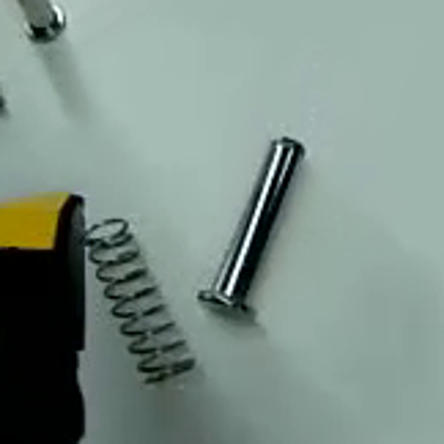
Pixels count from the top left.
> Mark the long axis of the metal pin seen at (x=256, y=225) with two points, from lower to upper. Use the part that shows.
(x=220, y=310) and (x=290, y=138)
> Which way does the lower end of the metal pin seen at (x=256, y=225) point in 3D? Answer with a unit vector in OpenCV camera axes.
[-0.38, 0.88, -0.28]
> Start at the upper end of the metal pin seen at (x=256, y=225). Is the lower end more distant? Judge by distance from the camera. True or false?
false
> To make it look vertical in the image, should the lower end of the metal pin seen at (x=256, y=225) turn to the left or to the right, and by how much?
turn it 22° to the right
